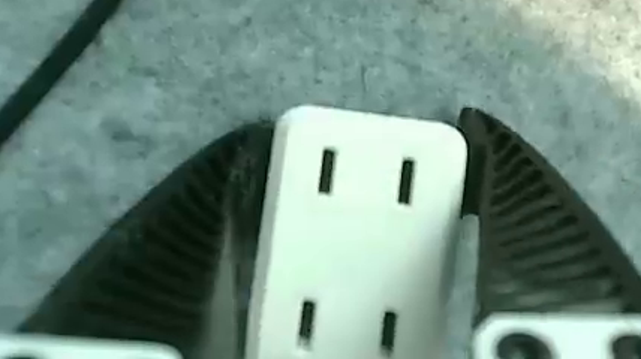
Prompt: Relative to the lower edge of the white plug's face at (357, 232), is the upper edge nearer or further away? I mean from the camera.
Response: nearer

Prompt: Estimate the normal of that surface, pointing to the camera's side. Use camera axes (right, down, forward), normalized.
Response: (0.01, 0.16, -0.99)

